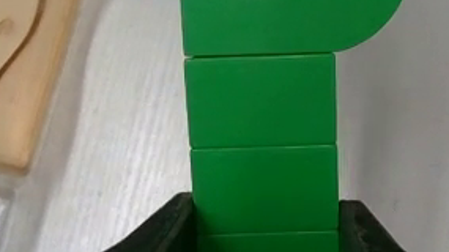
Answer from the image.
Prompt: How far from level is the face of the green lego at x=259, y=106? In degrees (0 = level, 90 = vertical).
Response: 21°.

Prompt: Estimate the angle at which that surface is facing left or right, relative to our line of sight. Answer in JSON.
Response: {"direction": "left", "degrees": 2}

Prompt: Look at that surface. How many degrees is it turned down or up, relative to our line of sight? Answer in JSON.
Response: {"direction": "down", "degrees": 8}

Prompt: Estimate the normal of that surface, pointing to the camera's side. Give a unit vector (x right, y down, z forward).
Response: x=-0.09, y=0.17, z=-0.98

